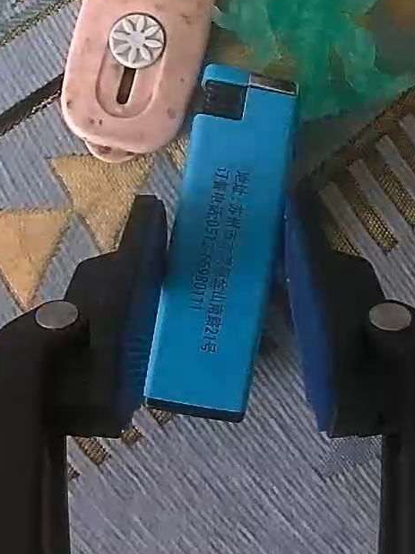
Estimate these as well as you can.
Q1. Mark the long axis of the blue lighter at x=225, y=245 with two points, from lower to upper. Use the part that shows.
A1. x=193, y=416 and x=255, y=71

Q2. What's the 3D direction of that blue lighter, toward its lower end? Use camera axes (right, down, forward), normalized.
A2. x=-0.18, y=0.98, z=-0.06

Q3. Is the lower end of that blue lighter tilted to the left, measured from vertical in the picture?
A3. Yep.

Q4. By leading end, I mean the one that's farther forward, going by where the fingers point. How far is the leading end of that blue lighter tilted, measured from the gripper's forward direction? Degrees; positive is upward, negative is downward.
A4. 50

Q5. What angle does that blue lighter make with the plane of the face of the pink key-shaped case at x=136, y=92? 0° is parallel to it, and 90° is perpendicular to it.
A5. 7 degrees.

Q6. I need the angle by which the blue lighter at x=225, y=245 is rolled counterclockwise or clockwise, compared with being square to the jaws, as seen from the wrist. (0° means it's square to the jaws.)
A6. Clockwise by 13 degrees.

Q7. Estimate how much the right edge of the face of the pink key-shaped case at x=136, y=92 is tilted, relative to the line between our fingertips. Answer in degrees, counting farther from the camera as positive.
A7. 5

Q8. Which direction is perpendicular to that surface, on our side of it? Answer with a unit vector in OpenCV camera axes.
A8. x=0.08, y=0.08, z=-0.99

